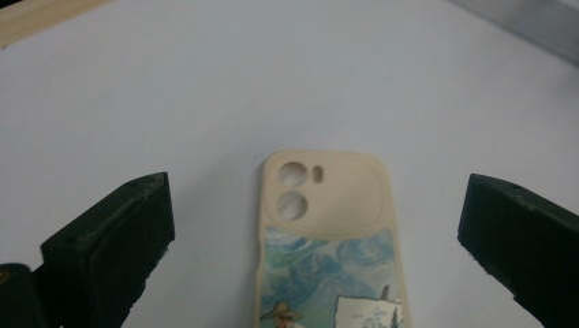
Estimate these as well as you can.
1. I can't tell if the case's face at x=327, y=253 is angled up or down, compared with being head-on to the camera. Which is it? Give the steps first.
Normal (right, down, forward): [0.05, -0.50, -0.86]
Result: Up.
